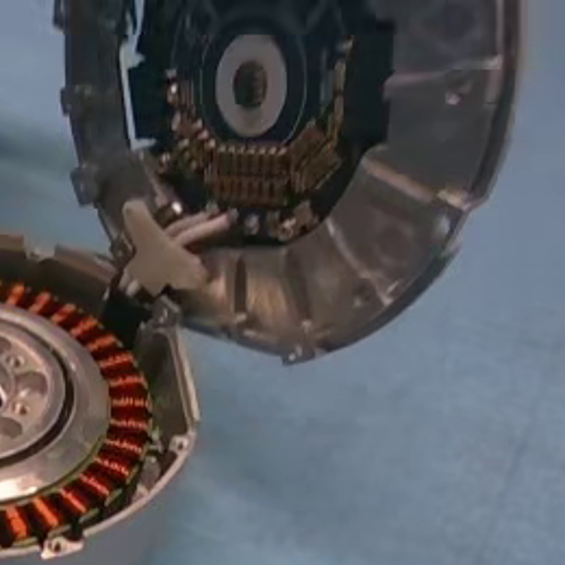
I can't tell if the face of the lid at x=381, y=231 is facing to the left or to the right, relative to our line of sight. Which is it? left
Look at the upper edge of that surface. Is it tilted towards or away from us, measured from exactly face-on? towards
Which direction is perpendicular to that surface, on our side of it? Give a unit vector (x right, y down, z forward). (-0.74, 0.15, -0.66)
